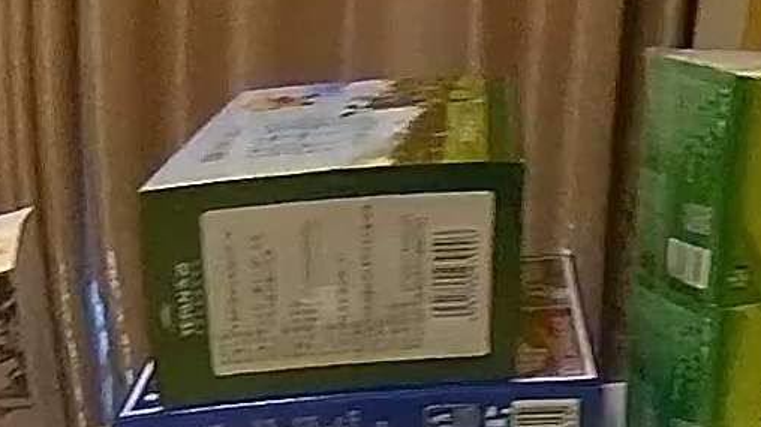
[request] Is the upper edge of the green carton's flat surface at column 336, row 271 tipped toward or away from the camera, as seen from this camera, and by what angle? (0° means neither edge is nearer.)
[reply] Toward the camera by 20°
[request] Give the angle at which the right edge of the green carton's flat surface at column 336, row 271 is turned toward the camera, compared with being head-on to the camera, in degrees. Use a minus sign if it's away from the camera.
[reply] 6
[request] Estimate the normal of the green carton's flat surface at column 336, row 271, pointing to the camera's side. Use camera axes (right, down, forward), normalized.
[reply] x=-0.07, y=0.29, z=-0.96
